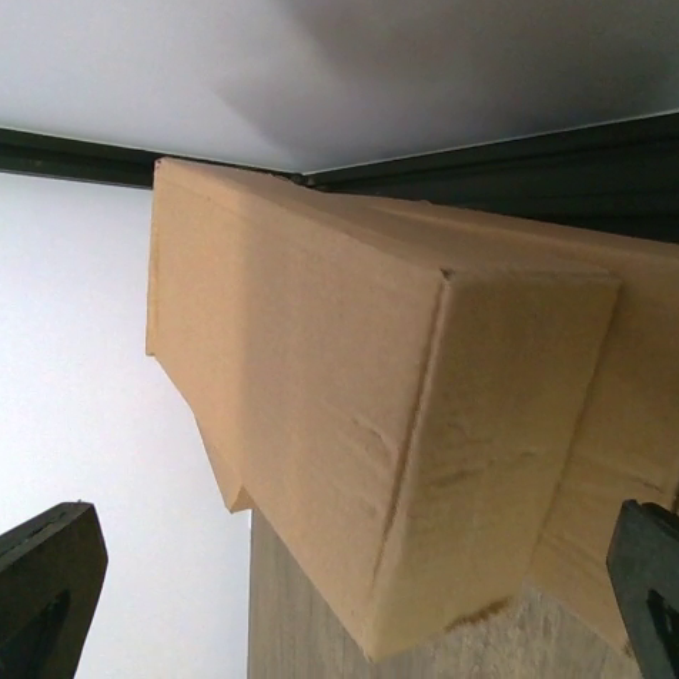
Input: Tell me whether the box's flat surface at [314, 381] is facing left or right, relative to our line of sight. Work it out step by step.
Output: Normal (right, down, forward): [-0.84, 0.06, -0.54]
Result: Left.
